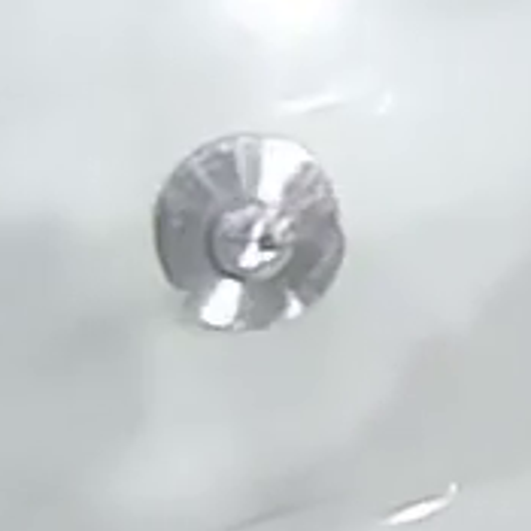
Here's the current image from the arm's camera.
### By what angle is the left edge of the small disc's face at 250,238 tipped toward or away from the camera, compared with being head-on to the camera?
2° toward.

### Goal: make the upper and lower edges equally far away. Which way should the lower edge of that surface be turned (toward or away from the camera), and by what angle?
Turn it 4° toward the camera.

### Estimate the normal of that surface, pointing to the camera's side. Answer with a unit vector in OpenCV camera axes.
x=0.05, y=0.09, z=-0.99

